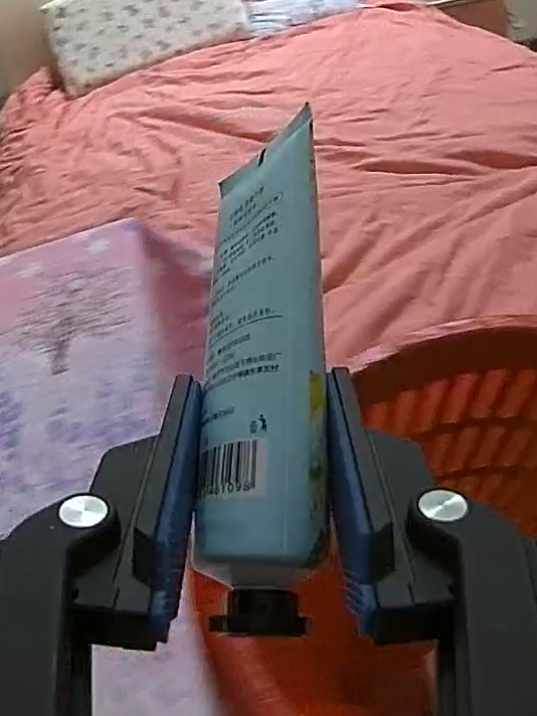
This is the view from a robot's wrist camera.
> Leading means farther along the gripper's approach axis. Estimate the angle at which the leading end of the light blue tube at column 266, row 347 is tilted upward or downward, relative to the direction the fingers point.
37 degrees up
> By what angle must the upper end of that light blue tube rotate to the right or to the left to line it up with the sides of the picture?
turn it 2 degrees left
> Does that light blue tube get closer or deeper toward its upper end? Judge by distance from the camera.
deeper
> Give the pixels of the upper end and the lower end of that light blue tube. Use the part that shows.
column 275, row 103 and column 257, row 589
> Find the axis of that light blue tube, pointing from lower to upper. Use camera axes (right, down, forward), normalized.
[0.03, -0.89, 0.46]
